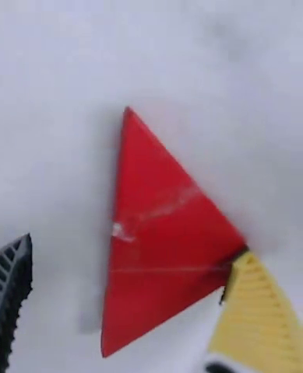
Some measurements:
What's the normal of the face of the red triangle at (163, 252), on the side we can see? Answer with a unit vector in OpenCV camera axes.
(0.08, 0.38, -0.92)
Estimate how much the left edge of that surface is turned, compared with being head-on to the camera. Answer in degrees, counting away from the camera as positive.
-6
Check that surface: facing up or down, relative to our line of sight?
Down
